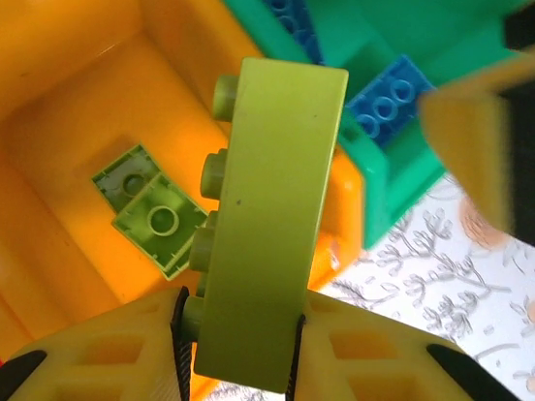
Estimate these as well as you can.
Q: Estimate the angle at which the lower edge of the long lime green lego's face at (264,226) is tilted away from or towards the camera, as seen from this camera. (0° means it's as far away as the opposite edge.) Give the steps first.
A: Normal (right, down, forward): [0.05, 0.17, -0.98]
Result: away from the camera by 14°
